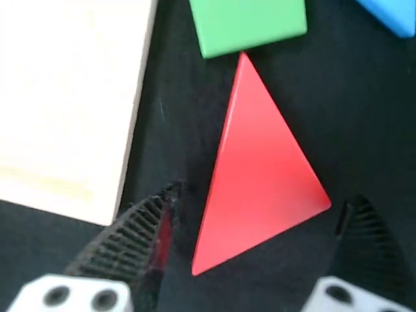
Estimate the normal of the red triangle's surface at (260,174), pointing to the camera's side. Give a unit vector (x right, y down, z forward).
[0.03, 0.29, -0.96]
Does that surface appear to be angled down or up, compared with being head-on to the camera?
Down
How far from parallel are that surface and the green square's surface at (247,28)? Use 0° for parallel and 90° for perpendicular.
5°
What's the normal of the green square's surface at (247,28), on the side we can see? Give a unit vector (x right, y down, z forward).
[-0.02, 0.36, -0.93]
